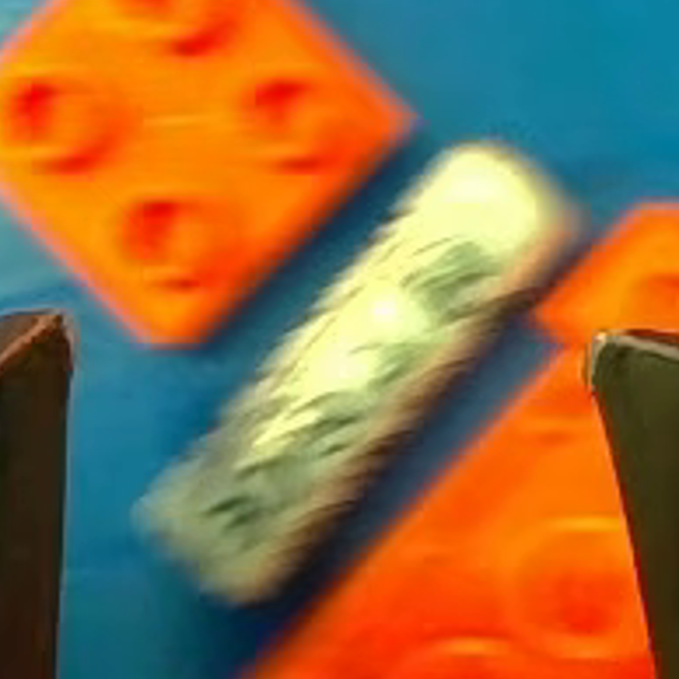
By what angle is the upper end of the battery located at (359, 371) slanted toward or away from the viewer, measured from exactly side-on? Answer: 4° away
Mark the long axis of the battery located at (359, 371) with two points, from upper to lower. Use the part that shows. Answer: (532, 164) and (187, 574)
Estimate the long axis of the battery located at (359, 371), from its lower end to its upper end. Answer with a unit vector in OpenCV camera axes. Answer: x=0.64, y=-0.76, z=0.08
